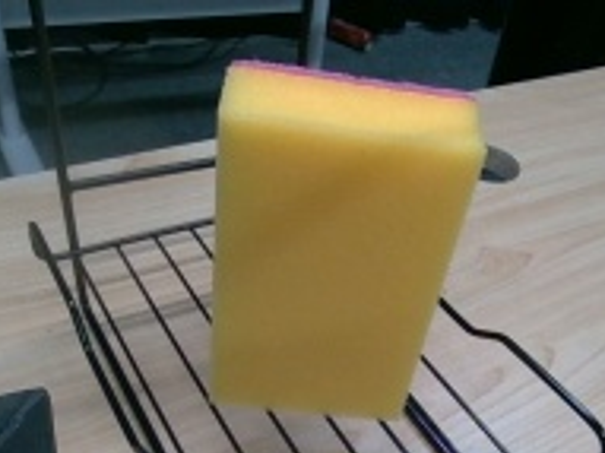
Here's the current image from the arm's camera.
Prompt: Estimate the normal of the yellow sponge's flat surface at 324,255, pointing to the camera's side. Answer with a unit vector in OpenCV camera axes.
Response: [-0.01, 0.53, -0.85]

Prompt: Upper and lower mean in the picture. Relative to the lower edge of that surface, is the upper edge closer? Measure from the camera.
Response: yep

